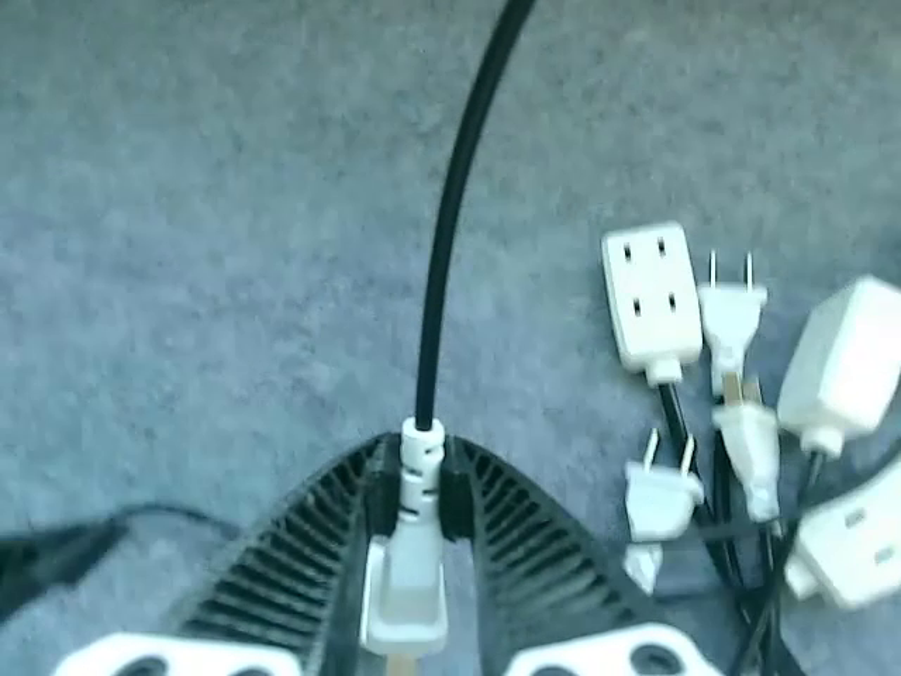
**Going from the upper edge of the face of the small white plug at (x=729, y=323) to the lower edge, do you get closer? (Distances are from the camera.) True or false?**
True.

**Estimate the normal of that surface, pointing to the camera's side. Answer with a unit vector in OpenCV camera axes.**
(-0.17, -0.23, -0.96)

